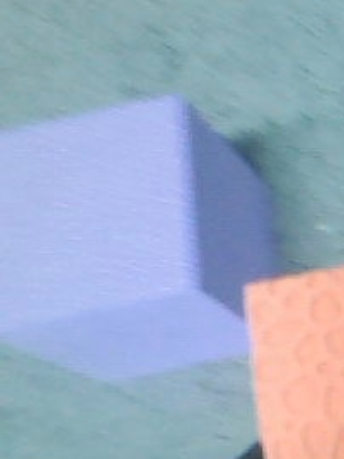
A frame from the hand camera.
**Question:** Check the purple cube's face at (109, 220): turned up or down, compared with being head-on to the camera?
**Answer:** Up

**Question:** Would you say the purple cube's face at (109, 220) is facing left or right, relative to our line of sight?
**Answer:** Left

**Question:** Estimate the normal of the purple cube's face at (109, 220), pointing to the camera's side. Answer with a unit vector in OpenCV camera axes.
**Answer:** x=-0.47, y=-0.38, z=-0.80

